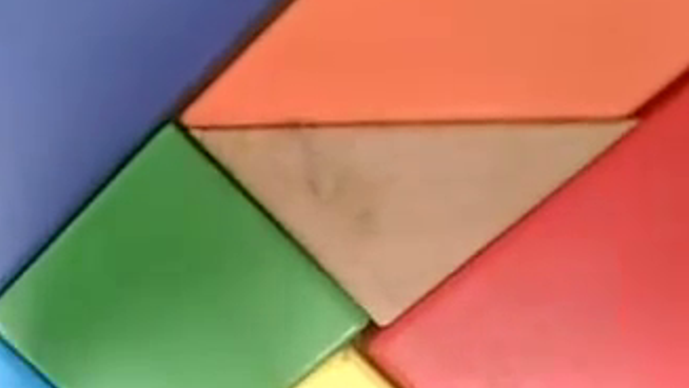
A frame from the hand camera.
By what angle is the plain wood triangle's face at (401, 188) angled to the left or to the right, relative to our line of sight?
to the right by 10 degrees
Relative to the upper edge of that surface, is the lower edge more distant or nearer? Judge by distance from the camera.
more distant
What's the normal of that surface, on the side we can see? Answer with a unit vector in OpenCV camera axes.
(0.13, 0.22, -0.97)
